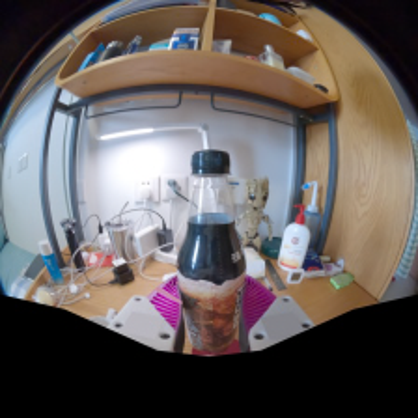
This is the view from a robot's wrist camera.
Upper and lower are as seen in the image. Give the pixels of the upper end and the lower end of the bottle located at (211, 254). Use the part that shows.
(211, 150) and (210, 353)

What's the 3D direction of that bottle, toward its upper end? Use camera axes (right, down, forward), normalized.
x=0.00, y=-1.00, z=-0.03

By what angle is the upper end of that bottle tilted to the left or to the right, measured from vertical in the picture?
0°

